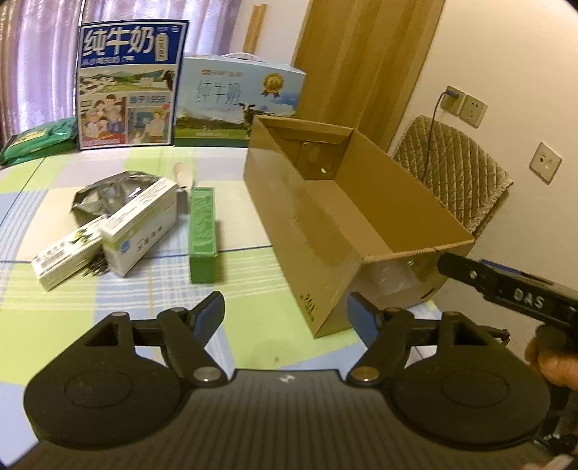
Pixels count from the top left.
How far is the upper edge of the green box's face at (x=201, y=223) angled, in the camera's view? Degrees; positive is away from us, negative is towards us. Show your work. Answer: Normal (right, down, forward): [0.29, -0.66, -0.69]
Result: 44
